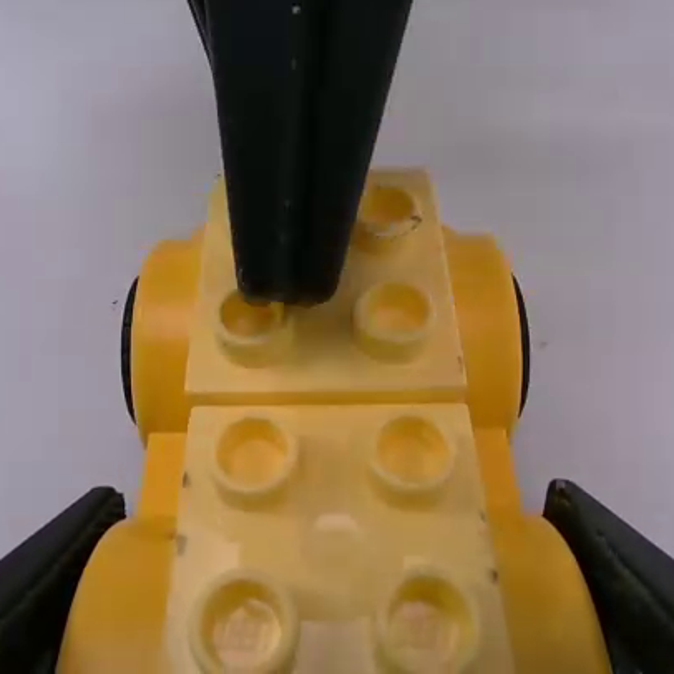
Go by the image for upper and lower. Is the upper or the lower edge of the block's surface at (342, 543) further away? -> The upper edge.
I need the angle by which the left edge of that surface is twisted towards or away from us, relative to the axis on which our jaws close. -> Towards us by 1°.
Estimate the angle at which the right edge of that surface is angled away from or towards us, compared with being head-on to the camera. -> Away from us by 2°.
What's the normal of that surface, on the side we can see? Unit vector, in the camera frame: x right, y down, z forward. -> x=0.02, y=-0.52, z=-0.86
